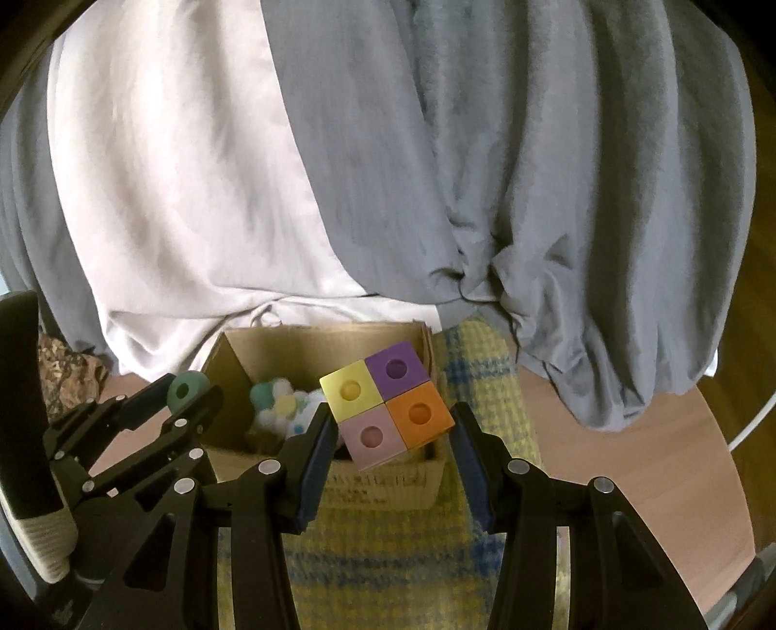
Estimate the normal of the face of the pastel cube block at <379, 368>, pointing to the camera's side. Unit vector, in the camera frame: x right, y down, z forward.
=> [-0.06, -0.51, -0.86]
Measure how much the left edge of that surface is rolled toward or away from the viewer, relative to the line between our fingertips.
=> away by 3°
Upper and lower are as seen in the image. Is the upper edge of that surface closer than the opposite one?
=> no
